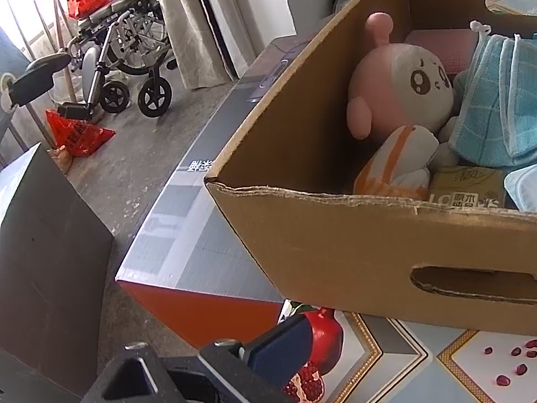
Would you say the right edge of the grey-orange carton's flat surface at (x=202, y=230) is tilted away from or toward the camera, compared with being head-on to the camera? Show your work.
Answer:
Normal (right, down, forward): [-0.38, -0.67, -0.64]
Result: toward
